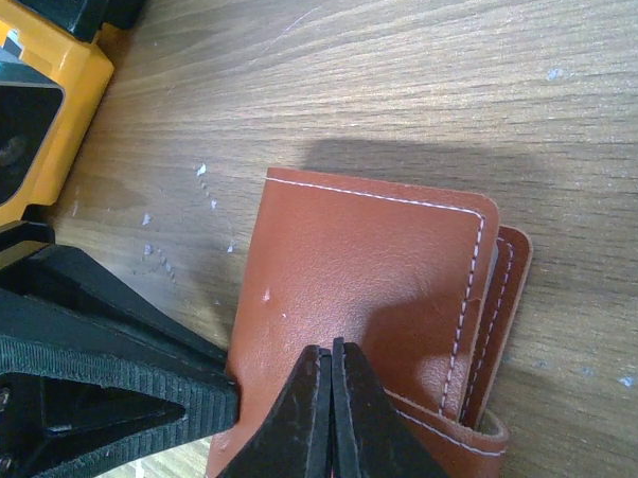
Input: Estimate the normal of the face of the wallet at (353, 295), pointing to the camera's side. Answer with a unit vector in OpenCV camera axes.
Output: [-0.52, -0.17, -0.84]
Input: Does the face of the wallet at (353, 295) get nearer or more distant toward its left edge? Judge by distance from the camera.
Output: more distant
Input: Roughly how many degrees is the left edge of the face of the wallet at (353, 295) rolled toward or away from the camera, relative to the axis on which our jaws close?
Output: 29° away from the camera
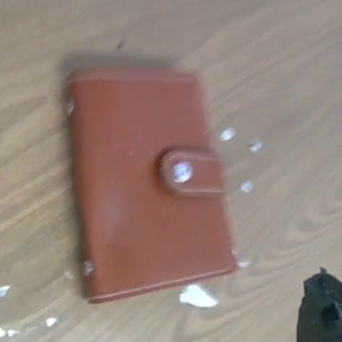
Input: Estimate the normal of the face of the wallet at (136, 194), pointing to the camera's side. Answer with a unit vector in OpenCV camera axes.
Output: [0.56, -0.16, -0.81]
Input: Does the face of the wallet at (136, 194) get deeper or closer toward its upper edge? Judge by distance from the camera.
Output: deeper
